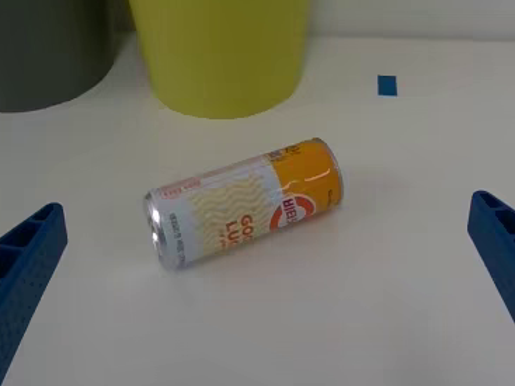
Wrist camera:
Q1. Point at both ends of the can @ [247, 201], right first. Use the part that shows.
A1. [338, 166] and [153, 237]

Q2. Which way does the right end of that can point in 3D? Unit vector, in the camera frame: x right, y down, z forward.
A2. [0.90, -0.34, 0.27]

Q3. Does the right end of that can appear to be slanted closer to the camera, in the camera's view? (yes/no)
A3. no

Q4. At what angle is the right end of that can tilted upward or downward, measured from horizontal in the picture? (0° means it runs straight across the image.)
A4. upward by 21 degrees

